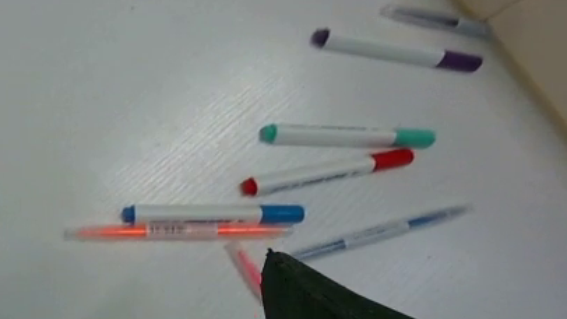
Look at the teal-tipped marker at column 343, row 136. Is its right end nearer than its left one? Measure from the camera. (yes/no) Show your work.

Ends: right column 435, row 140; left column 260, row 133
Axis, left to right (right, down, forward): x=0.95, y=0.04, z=0.32
Result: No.

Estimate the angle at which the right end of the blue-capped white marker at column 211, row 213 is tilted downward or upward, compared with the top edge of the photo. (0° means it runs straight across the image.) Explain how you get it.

Ends: right column 305, row 214; left column 122, row 212
Result: Down by 1 degree.

